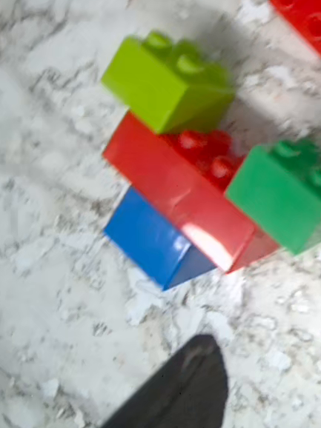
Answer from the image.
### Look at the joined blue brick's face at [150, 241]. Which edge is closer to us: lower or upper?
Upper

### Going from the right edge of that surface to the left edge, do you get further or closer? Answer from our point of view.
Further

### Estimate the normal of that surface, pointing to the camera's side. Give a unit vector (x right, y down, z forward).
(-0.61, 0.10, -0.79)

